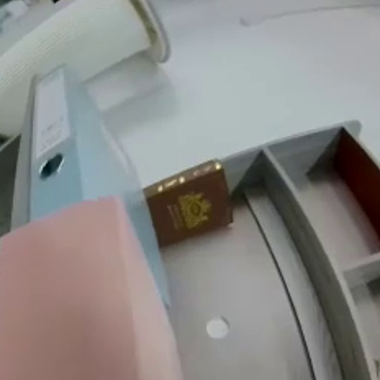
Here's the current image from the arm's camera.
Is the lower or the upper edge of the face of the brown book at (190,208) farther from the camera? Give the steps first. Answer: Normal (right, down, forward): [0.25, 0.51, -0.83]
Result: The lower edge
